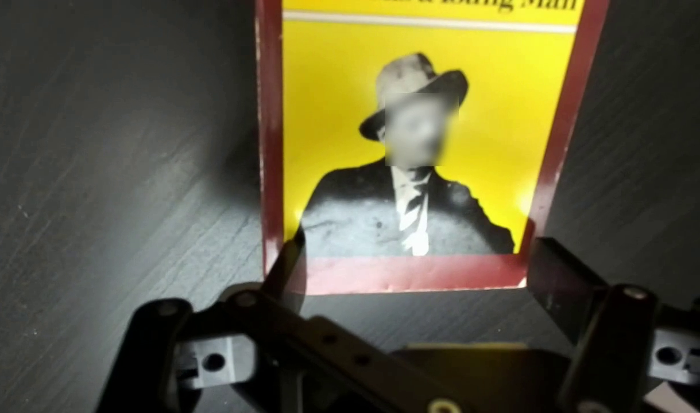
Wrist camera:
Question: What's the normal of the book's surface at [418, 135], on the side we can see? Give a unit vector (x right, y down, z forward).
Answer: [0.15, 0.39, -0.91]

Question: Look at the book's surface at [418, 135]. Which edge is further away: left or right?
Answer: right

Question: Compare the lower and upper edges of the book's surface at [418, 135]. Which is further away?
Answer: lower

